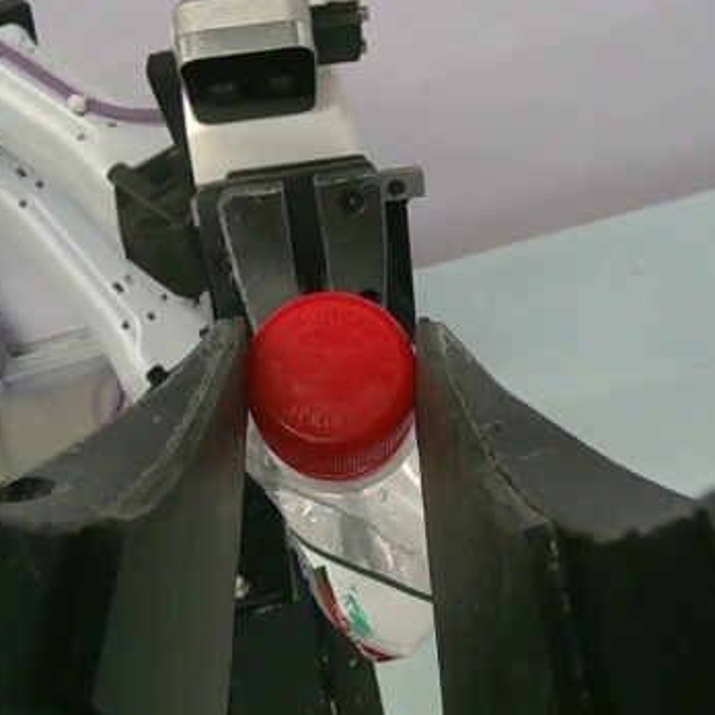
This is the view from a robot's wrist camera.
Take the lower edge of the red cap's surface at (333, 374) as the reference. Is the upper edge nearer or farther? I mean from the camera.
farther
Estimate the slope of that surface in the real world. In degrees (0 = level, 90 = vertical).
40 deg
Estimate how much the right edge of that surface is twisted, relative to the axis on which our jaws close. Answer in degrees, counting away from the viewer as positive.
1
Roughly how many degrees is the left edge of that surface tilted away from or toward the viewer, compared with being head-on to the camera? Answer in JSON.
{"direction": "none", "degrees": 0}
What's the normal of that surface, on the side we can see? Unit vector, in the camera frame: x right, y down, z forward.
x=0.03, y=-0.22, z=-0.97
